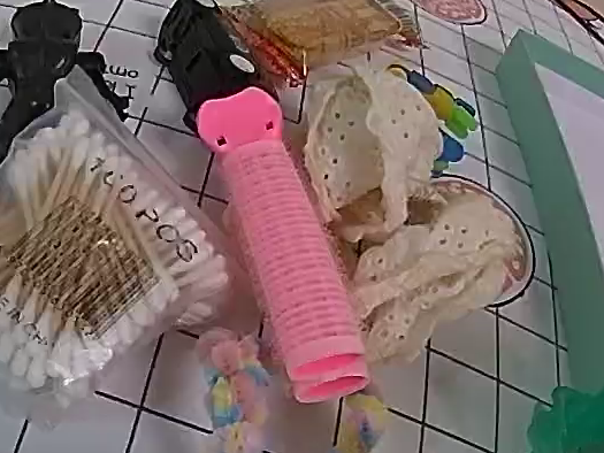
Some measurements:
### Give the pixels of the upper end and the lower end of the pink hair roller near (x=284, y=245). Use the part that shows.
(x=228, y=93) and (x=331, y=400)

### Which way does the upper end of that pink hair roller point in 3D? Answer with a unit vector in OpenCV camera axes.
x=-0.24, y=-0.71, z=0.66

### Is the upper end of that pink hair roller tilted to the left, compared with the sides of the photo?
Yep.

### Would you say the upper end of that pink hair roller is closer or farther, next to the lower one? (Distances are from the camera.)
Farther.

